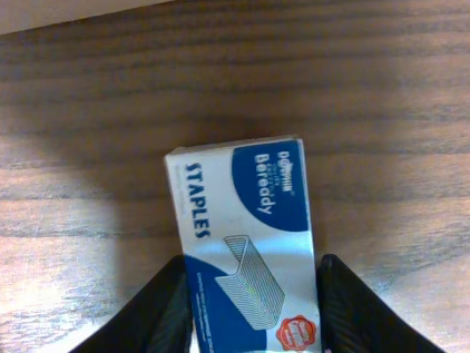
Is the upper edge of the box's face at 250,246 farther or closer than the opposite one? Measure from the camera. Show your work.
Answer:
Normal (right, down, forward): (-0.05, 0.20, -0.98)
Result: Closer
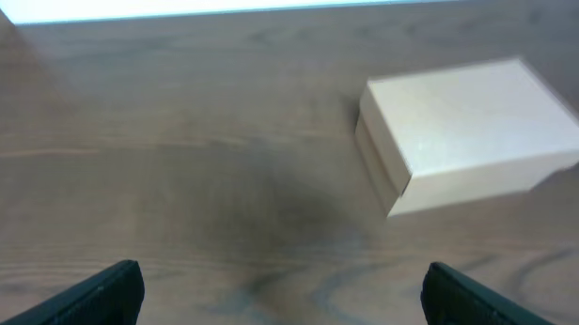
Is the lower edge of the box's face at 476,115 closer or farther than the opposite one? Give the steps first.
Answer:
Normal (right, down, forward): (-0.01, -0.55, -0.83)
Result: Closer
